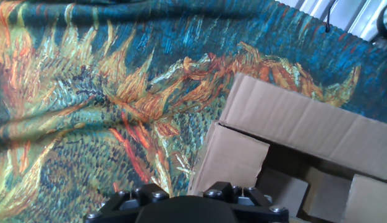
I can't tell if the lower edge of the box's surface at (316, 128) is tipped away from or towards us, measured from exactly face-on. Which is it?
away from us
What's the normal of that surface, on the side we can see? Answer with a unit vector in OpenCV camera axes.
(-0.17, 0.38, -0.91)
